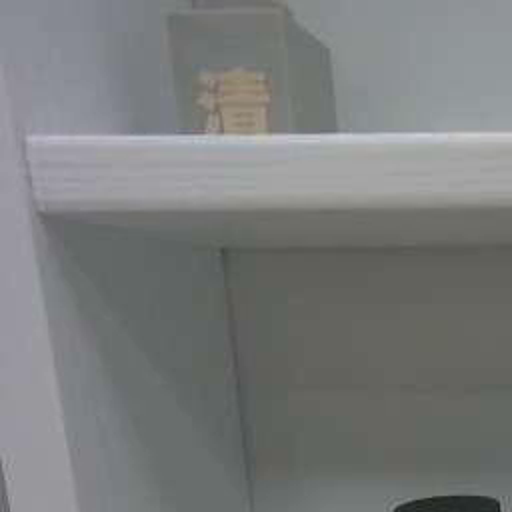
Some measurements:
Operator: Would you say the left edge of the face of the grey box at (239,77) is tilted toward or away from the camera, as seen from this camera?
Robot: Away.
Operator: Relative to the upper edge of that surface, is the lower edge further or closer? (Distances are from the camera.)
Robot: Closer.
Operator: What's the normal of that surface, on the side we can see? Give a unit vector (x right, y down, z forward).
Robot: [-0.35, -0.23, -0.91]
